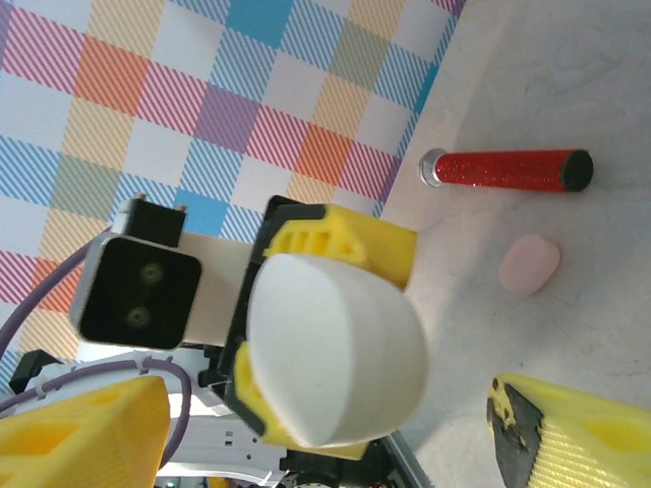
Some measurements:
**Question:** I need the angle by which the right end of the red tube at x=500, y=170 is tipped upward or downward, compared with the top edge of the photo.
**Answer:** downward by 2 degrees

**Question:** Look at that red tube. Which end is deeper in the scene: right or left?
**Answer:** the left end

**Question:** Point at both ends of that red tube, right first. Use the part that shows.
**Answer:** x=592, y=172 and x=420, y=168

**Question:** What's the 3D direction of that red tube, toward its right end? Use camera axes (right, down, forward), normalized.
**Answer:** x=0.36, y=0.19, z=-0.91

